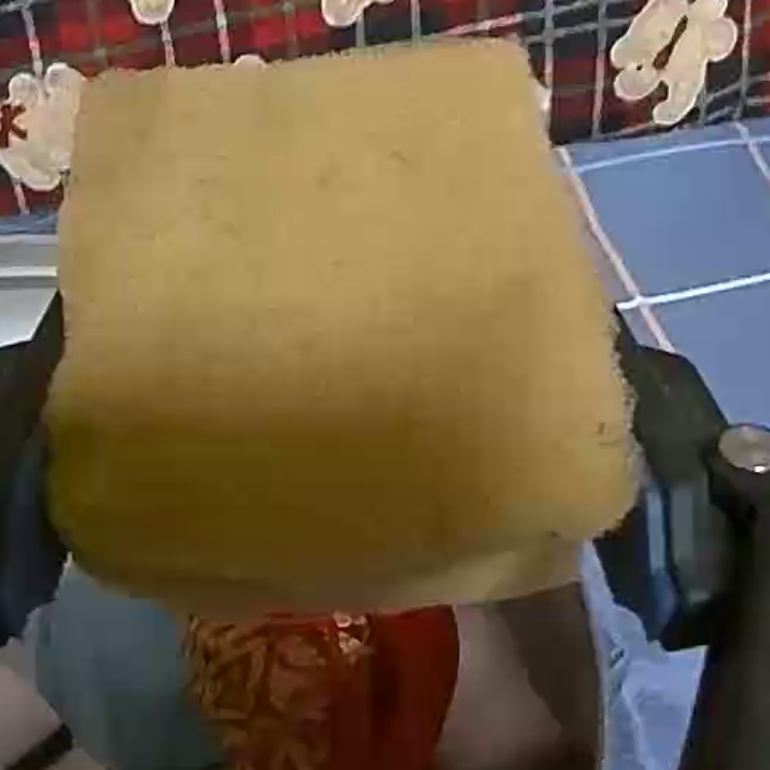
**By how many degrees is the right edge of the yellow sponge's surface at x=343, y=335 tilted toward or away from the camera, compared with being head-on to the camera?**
Toward by 4°

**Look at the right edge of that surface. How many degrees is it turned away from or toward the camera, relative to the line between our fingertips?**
Toward by 4°

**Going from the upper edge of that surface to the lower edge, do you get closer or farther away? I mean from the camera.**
Closer

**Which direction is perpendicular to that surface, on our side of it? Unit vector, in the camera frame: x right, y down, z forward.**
[-0.02, -0.37, -0.93]

